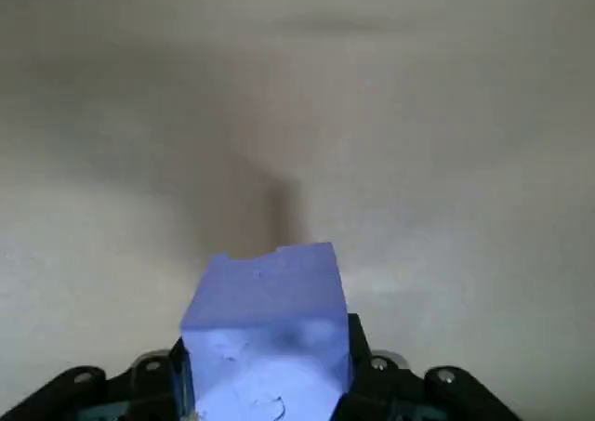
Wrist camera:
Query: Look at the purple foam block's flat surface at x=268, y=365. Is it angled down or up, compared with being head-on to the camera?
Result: Down
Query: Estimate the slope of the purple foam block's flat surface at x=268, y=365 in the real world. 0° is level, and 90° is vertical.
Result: 8 degrees
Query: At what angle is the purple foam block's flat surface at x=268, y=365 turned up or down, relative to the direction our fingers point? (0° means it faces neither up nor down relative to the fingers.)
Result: Down by 2 degrees
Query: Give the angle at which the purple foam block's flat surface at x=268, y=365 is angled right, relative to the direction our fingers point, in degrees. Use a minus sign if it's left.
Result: 2
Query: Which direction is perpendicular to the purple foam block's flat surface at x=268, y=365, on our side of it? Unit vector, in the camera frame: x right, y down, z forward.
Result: x=0.03, y=0.19, z=-0.98
